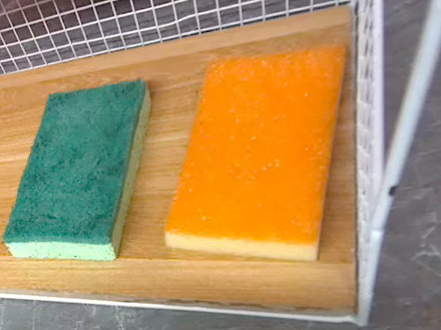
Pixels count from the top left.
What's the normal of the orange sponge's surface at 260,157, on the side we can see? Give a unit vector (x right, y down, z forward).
(-0.14, -0.62, -0.77)

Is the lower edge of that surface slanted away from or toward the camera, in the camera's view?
Toward

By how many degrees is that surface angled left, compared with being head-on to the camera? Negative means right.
6

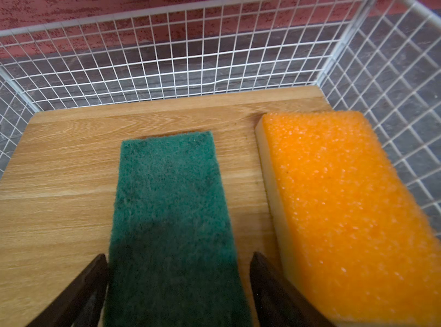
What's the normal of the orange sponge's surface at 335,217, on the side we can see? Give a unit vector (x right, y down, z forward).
(0.10, -0.48, -0.87)

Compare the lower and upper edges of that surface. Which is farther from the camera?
Upper

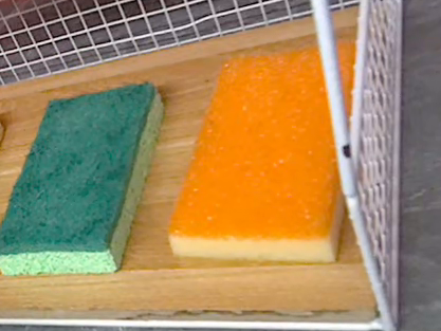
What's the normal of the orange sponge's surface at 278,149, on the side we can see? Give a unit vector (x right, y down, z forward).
(-0.29, -0.68, -0.67)

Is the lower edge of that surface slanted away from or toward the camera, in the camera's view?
Toward

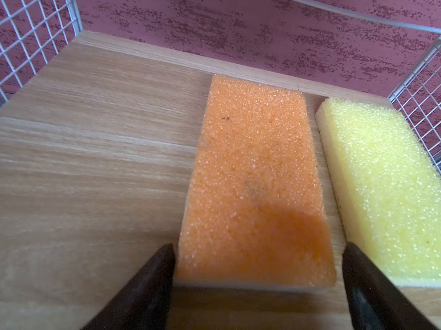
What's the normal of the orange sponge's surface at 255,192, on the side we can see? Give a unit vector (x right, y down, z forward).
(0.10, -0.53, -0.84)

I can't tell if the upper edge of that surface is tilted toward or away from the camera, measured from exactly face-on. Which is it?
Away

